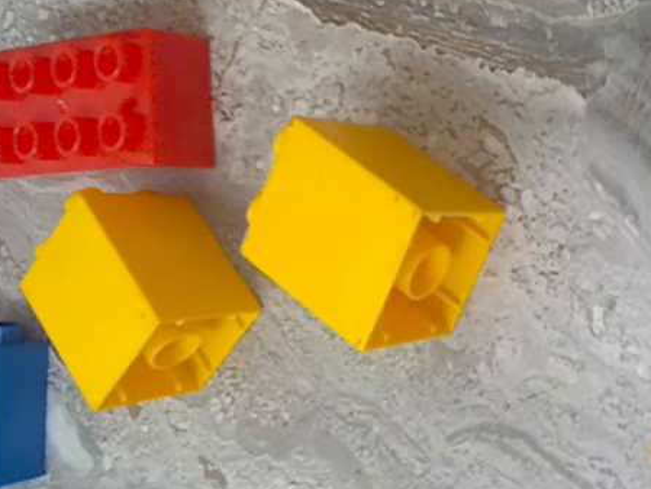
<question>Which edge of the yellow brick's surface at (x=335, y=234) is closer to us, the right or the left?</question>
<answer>the right edge</answer>
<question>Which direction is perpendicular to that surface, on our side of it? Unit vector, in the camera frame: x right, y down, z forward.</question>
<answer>x=-0.67, y=0.02, z=-0.75</answer>
